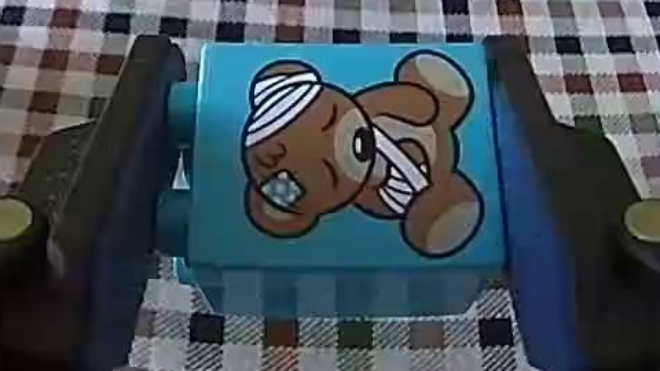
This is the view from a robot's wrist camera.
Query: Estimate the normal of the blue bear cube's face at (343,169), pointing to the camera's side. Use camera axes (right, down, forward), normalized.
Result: [0.00, -0.34, -0.94]
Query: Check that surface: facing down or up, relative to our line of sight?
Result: Up
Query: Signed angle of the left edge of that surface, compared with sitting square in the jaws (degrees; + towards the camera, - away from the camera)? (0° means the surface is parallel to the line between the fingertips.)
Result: -1
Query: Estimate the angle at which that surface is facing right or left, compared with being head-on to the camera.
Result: Right by 1 degree
